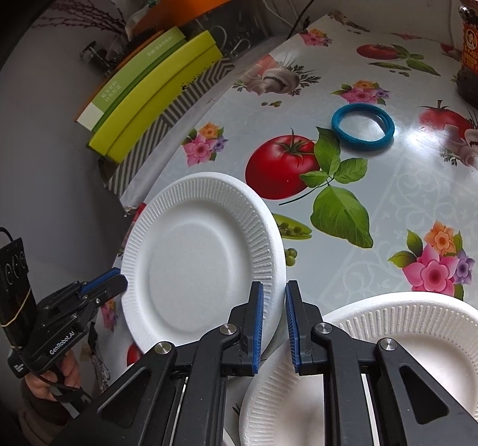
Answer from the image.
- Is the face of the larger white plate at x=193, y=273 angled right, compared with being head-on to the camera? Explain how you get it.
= Normal (right, down, forward): (-0.46, -0.30, -0.83)
Result: No.
